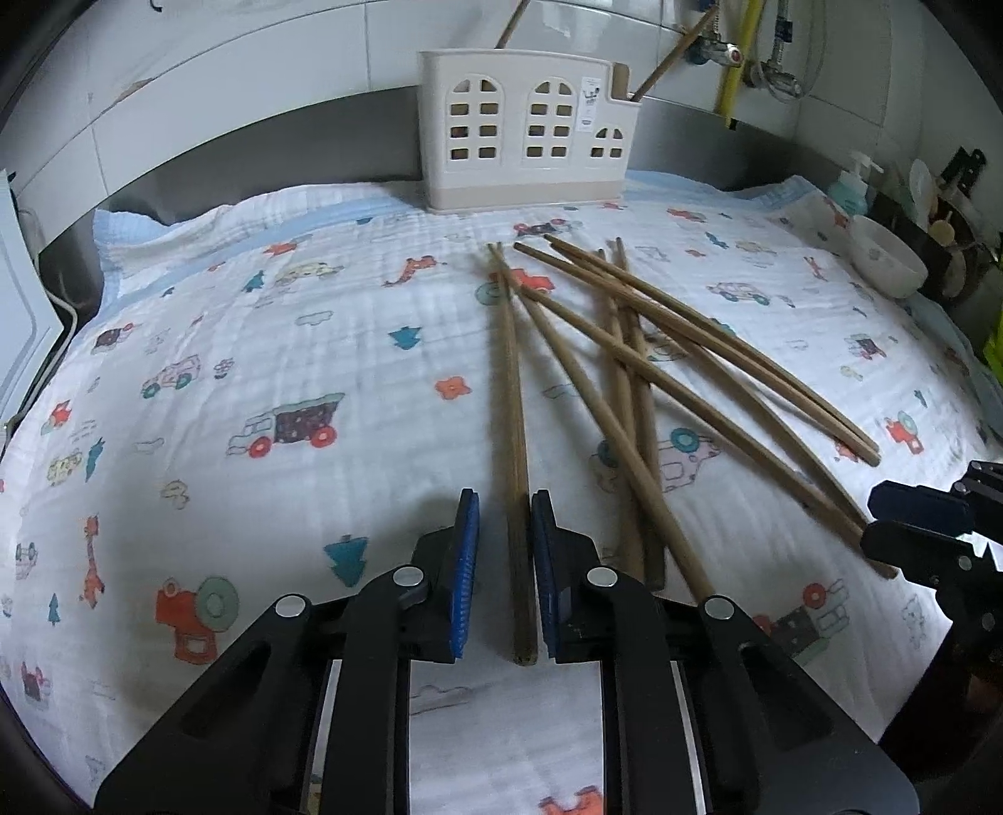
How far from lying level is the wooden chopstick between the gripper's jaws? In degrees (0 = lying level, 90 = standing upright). 1°
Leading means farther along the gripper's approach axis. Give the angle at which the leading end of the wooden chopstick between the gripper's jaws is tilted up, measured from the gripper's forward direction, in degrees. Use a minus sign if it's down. 35
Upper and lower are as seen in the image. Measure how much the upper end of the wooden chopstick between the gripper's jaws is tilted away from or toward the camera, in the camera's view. away by 39°
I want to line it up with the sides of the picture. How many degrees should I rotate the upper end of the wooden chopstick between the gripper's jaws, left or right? turn it right by 3°
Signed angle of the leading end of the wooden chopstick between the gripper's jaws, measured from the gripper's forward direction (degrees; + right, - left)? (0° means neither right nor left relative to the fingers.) -2
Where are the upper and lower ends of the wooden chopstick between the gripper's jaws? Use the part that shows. (505, 277) and (526, 665)
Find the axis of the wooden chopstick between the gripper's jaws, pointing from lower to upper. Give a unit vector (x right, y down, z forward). (-0.02, -0.78, 0.63)
